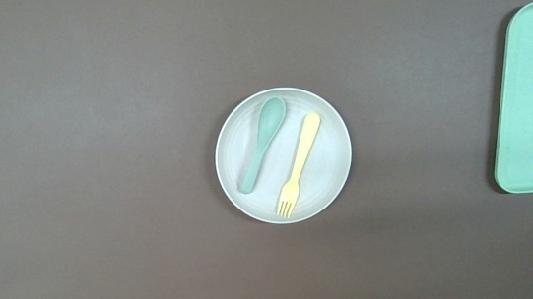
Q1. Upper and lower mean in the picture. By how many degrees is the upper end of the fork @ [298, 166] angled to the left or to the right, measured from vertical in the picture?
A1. To the right by 17°.

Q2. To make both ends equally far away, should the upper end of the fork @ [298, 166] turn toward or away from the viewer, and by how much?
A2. Turn it away from the viewer by 2°.

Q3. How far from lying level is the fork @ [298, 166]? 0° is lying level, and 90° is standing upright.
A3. 1°.

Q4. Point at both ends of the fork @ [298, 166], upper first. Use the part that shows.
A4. [314, 112] and [282, 217]

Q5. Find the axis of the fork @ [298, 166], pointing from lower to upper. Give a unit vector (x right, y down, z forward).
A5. (0.27, -0.96, -0.02)

